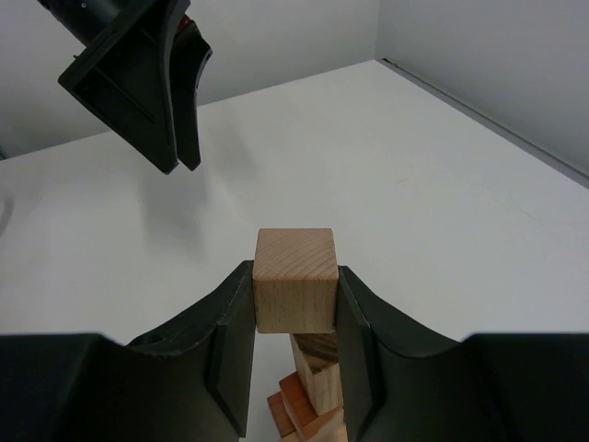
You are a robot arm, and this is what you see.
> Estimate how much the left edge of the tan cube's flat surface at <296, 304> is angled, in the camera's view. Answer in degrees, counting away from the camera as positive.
1
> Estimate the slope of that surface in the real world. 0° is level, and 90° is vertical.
79 degrees.
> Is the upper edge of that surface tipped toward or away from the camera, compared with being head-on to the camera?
Toward.
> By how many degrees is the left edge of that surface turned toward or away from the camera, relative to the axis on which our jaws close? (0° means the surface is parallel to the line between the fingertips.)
1 degree away.
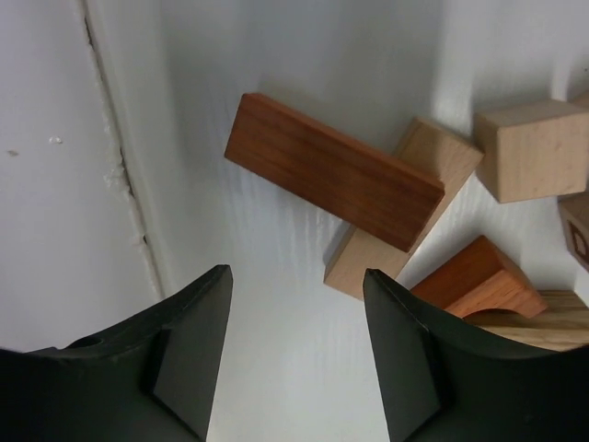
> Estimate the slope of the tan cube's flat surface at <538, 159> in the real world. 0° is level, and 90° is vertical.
6 degrees.
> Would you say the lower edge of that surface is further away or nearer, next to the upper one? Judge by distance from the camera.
Further away.
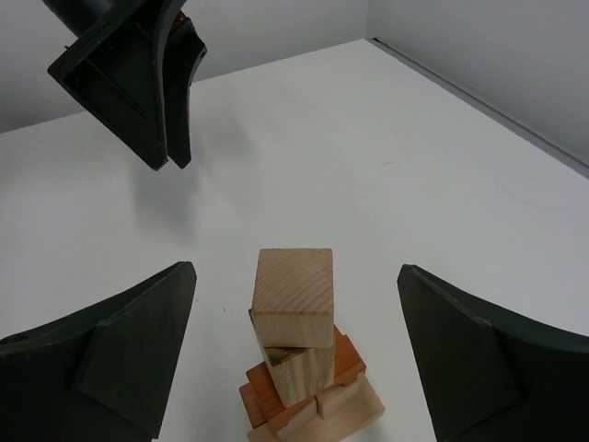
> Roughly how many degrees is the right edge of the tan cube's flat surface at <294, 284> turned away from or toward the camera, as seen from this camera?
5 degrees toward.
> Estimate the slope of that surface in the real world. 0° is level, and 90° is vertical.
4 degrees.
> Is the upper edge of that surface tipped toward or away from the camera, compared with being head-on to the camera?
Away.
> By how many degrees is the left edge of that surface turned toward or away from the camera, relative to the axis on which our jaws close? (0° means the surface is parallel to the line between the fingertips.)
4 degrees away.
